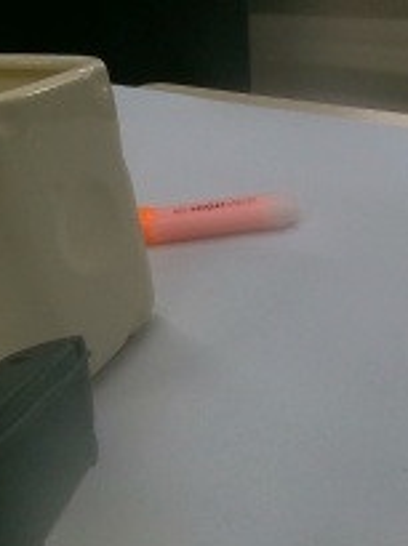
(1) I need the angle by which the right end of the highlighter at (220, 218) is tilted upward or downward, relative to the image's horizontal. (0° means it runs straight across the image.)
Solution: 7° up.
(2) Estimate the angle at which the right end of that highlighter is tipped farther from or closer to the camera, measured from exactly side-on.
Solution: 1° closer.
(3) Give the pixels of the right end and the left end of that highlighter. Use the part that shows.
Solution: (297, 209) and (141, 228)
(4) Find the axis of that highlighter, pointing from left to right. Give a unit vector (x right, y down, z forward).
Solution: [0.99, -0.14, -0.05]
